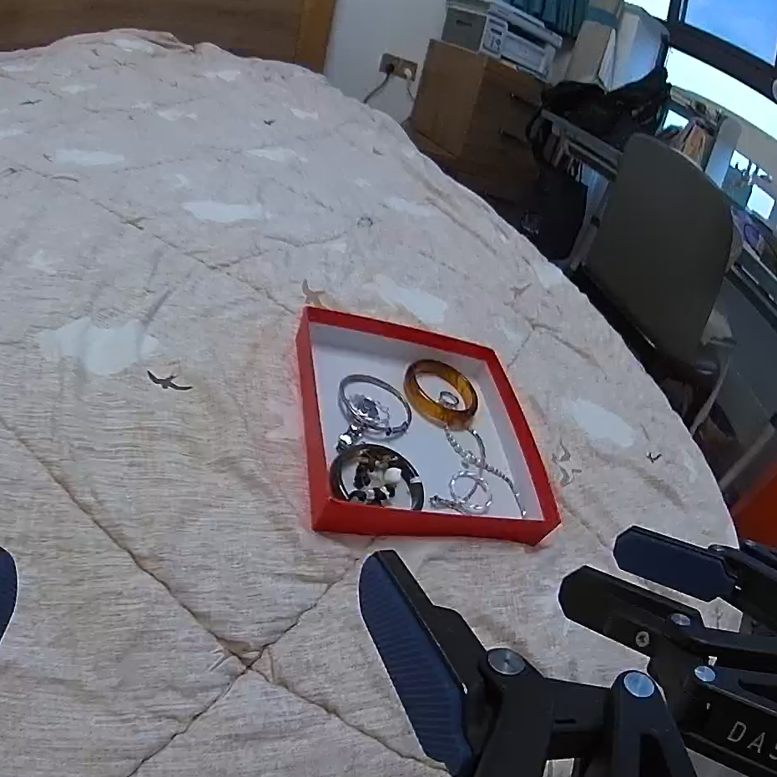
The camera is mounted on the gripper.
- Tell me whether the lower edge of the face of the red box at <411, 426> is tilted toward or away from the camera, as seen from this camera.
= Toward the camera.
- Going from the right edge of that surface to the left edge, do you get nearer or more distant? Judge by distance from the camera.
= Nearer.
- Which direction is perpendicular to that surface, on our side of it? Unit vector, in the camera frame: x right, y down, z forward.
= (0.41, -0.69, -0.59)
